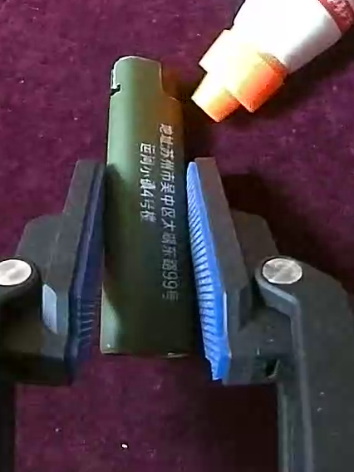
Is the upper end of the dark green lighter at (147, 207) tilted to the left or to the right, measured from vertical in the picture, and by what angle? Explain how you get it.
Ends: upper (145, 55); lower (148, 357)
Result: Left by 1 deg.
